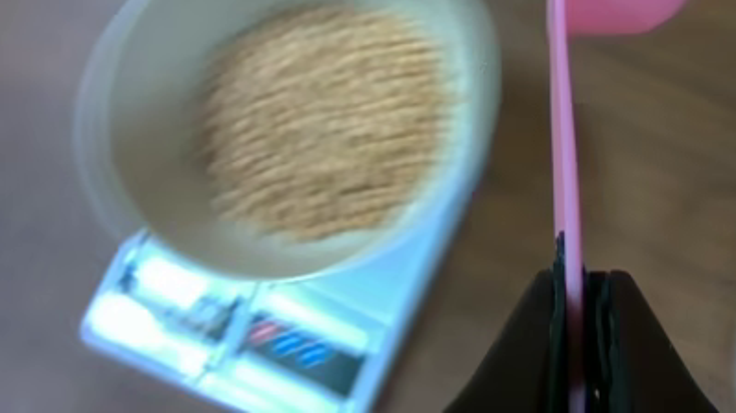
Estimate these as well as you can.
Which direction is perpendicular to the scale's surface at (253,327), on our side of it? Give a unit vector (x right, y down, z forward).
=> (-0.33, -0.01, -0.94)
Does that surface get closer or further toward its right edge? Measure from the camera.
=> Closer
